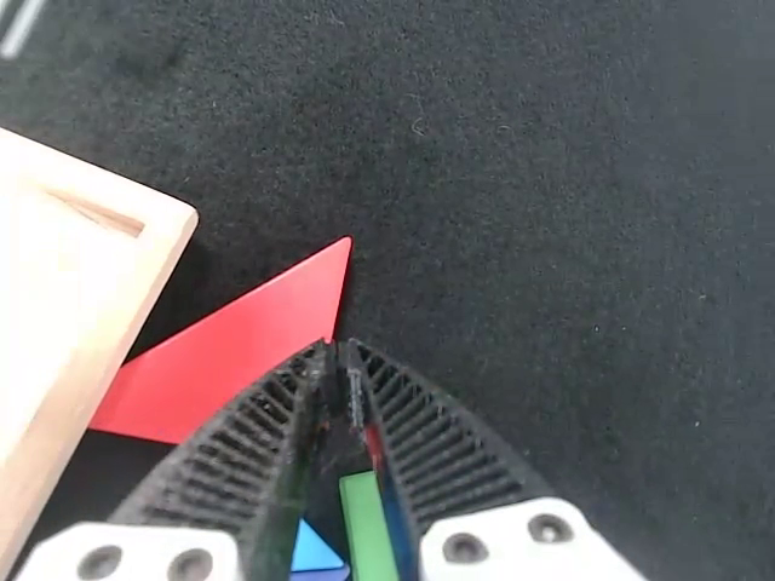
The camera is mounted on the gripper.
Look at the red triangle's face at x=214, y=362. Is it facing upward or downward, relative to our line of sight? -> up
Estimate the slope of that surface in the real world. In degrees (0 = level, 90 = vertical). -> 2°
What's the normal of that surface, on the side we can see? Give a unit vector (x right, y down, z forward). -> x=0.24, y=-0.27, z=-0.93
